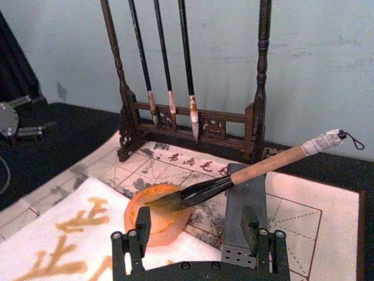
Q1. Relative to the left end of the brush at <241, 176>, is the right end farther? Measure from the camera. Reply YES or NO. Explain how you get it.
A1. Ends: right <347, 132>; left <148, 213>
Axis, left to right (right, down, forward): (0.76, -0.43, -0.48)
Result: NO

